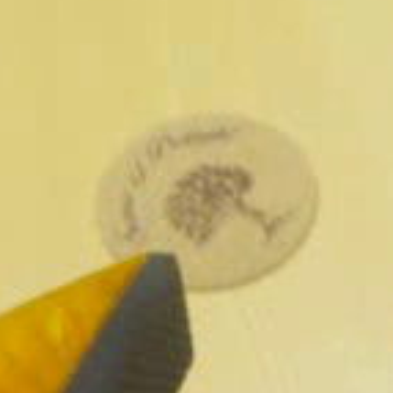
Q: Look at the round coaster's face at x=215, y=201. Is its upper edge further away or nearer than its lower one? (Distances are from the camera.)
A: further away
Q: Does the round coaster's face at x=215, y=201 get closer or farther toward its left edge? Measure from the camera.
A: farther
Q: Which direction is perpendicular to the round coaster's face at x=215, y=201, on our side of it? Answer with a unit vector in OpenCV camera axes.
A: (-0.20, -0.48, -0.86)
